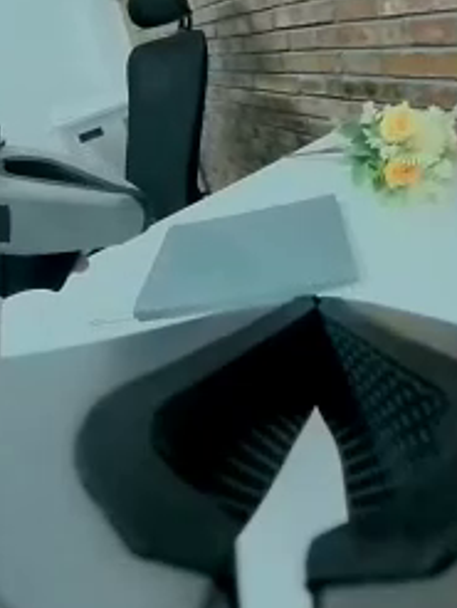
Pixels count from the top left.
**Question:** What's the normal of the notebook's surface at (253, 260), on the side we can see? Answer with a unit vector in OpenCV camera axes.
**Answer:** x=-0.33, y=-0.70, z=-0.63

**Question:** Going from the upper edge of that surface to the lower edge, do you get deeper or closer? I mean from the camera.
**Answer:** Closer

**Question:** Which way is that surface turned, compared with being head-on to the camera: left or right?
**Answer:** Left

